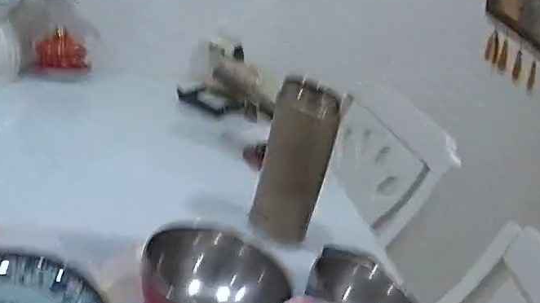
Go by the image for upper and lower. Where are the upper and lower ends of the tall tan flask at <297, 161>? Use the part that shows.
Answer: <311, 79> and <278, 242>
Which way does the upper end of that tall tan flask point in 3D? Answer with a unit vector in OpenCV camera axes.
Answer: (0.22, -0.92, -0.33)
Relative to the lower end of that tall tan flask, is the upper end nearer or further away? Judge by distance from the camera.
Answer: Nearer.
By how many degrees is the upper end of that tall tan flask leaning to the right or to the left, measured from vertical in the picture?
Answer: 11° right.
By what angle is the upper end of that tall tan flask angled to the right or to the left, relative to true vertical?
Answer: 3° left.
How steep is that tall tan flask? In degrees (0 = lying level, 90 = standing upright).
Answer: 87°.
